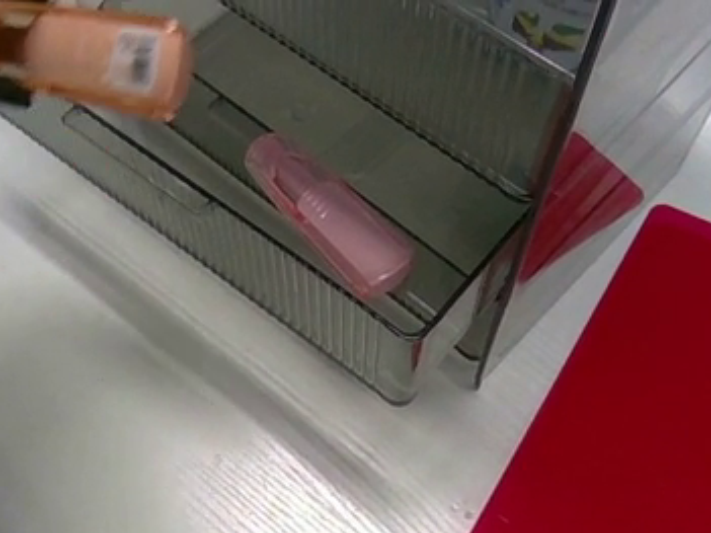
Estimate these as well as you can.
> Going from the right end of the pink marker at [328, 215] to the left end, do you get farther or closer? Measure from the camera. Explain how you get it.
Ends: left [253, 142]; right [400, 284]
Axis, right to left (right, down, forward): (-0.64, -0.61, 0.47)
Result: farther
